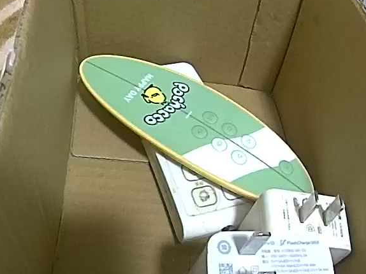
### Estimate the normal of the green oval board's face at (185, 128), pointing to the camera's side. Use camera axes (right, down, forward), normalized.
(0.14, -0.62, -0.77)

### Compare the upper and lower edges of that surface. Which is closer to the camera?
The lower edge

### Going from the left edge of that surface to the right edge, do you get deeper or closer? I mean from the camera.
Deeper

